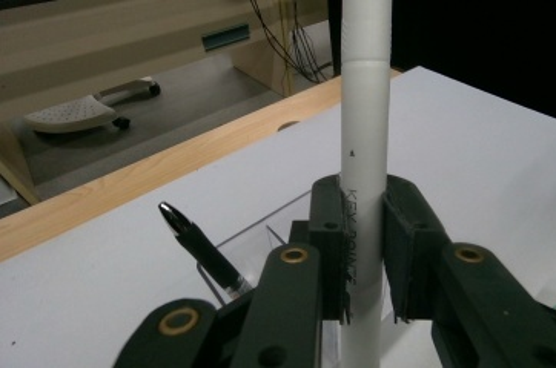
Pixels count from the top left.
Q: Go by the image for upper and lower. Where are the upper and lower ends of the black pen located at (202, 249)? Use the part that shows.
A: (160, 203) and (242, 294)
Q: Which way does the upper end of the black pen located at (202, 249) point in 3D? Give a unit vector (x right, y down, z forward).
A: x=-0.53, y=-0.78, z=-0.33
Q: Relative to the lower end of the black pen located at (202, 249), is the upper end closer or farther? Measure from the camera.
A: closer
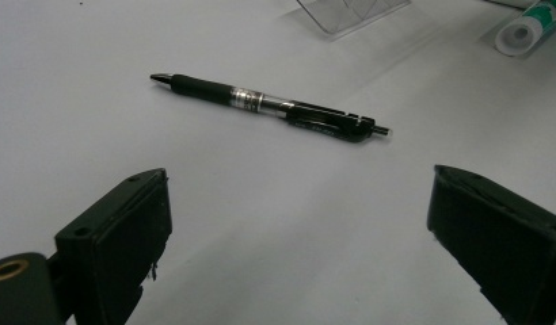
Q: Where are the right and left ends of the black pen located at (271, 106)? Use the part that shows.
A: (388, 136) and (151, 75)
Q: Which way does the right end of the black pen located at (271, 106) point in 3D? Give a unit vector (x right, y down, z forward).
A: x=0.96, y=0.27, z=-0.10
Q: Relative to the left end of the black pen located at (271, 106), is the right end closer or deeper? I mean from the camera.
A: closer
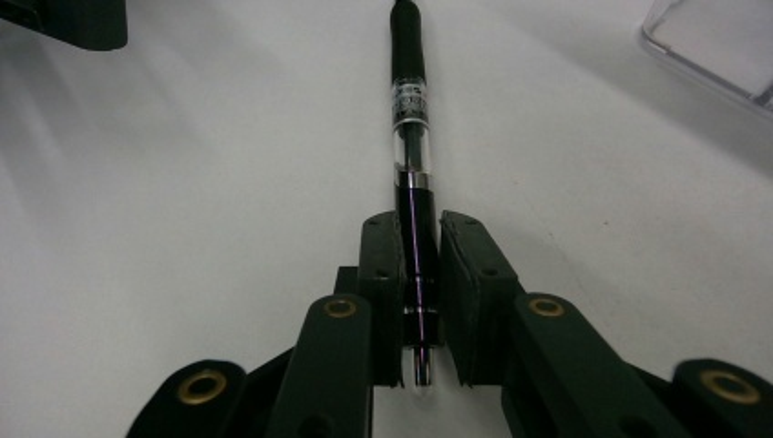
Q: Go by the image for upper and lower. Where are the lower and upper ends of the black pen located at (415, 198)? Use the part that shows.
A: (427, 387) and (402, 0)
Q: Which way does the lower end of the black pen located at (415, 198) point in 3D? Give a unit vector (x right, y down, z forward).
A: x=0.03, y=0.91, z=-0.42
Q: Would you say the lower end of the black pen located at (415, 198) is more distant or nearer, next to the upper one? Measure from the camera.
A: nearer
